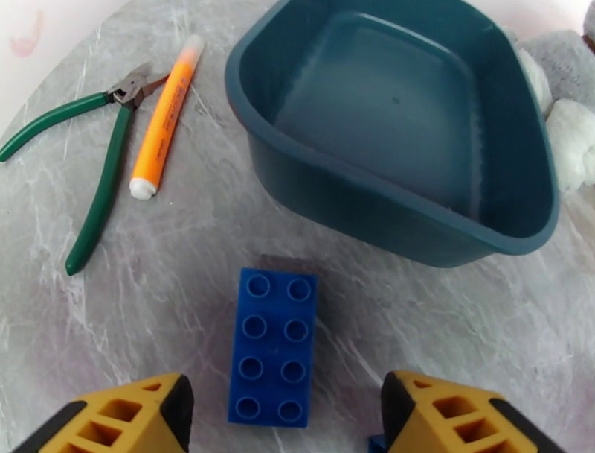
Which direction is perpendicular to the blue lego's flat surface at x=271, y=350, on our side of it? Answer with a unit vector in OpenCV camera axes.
(0.11, -0.39, -0.92)
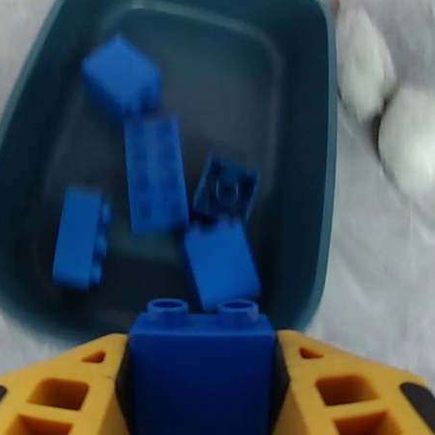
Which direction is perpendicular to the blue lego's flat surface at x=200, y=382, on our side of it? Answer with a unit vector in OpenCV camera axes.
(0.02, 0.04, -1.00)
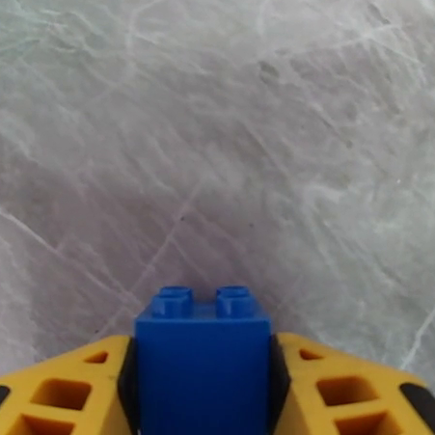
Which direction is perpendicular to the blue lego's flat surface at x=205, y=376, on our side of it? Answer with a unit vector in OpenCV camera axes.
(0.01, -0.09, -1.00)
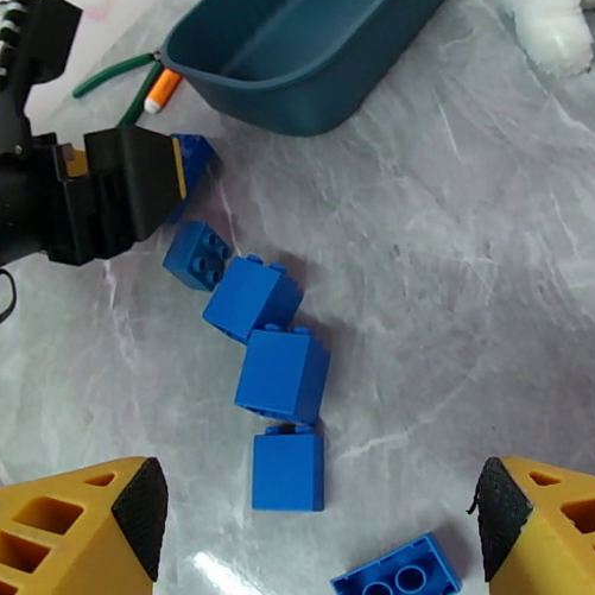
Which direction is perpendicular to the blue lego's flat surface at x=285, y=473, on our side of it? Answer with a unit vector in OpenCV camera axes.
(-0.36, -0.38, -0.85)
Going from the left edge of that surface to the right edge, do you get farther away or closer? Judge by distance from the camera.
Closer
